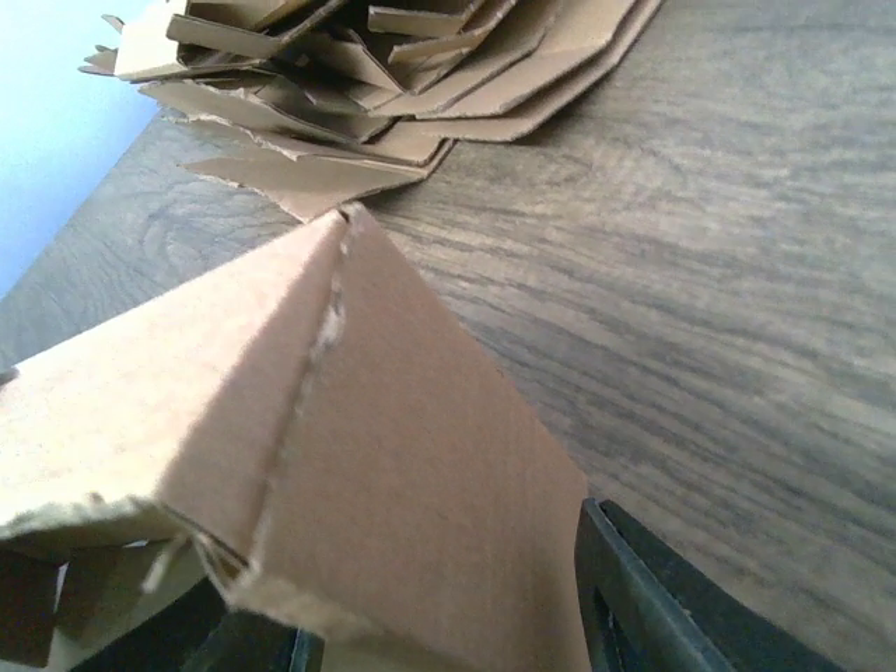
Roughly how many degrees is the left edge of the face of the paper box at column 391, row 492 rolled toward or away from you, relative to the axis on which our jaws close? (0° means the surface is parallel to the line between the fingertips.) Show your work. Normal (right, down, forward): (0.84, -0.29, -0.46)
Line between the fingertips: (1.00, 0.00, -0.01)
Result: 57 degrees toward me
